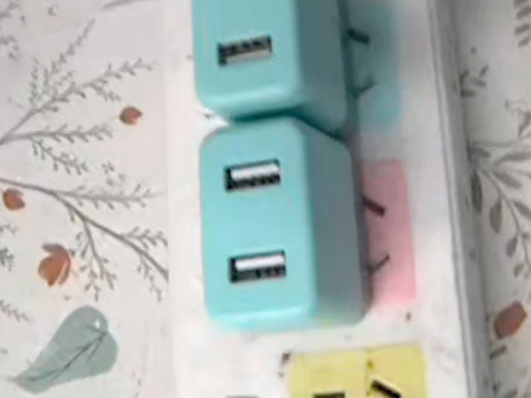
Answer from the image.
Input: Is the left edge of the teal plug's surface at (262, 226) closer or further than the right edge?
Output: Further
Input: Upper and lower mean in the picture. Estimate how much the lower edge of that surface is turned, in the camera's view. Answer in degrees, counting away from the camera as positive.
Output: -6
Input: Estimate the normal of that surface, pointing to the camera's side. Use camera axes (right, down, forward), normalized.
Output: [-0.38, -0.12, -0.92]
